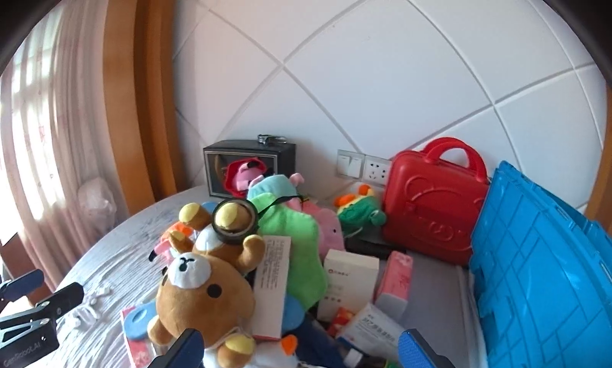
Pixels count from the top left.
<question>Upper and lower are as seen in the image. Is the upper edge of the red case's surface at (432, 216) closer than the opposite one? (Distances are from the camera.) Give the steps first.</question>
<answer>Normal (right, down, forward): [-0.38, 0.30, -0.88]
Result: Yep.</answer>
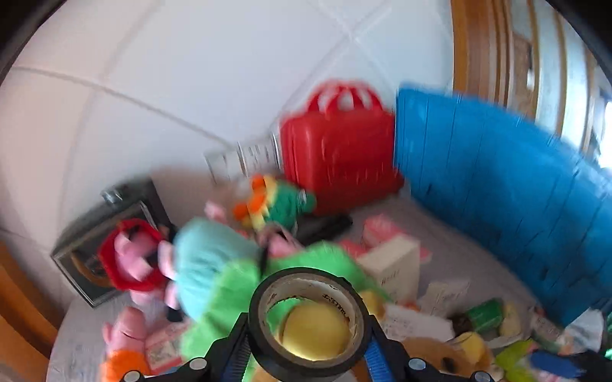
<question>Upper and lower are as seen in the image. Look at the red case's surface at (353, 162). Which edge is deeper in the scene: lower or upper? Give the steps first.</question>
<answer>Normal (right, down, forward): [0.44, 0.35, -0.83]
Result: The lower edge.</answer>
